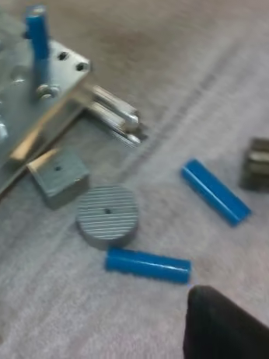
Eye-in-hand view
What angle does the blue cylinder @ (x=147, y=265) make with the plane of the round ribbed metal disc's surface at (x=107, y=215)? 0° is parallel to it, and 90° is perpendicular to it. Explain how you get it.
Ends: right (x=190, y=274); left (x=106, y=257)
Axis, left to right (right, down, forward): (0.98, 0.17, -0.07)
Other normal: (-0.03, -0.45, -0.89)
Result: 2°

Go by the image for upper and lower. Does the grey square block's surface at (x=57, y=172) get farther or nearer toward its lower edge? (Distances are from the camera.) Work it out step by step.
Normal (right, down, forward): (-0.04, -0.44, -0.90)
Result: nearer

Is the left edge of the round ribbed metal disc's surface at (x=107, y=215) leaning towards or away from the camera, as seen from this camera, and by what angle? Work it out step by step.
Normal (right, down, forward): (-0.03, -0.45, -0.89)
Result: away by 5°

